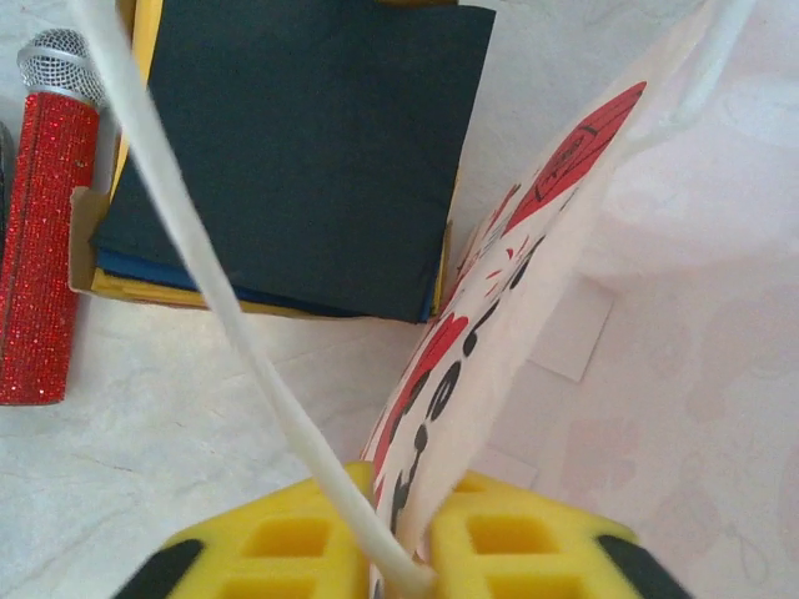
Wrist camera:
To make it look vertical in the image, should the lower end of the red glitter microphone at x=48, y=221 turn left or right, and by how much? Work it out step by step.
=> Ends: lower x=32, y=405; upper x=64, y=28
Result: Turn it right by 5 degrees
